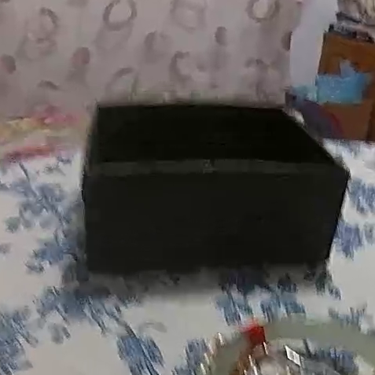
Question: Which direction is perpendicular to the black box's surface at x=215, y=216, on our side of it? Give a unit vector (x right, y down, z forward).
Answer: x=0.12, y=0.44, z=-0.89

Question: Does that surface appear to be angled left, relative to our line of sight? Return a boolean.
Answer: false

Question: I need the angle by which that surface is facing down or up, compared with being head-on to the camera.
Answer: down by 30 degrees

